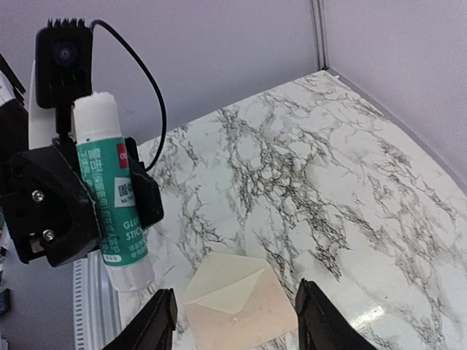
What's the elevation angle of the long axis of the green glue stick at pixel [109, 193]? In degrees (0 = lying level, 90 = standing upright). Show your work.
Ends: lower [139, 289]; upper [91, 93]
Axis, upper to lower (right, down, forward): x=0.17, y=0.97, z=0.16
Up: x=-0.25, y=-0.62, z=-0.74
Result: 50°.
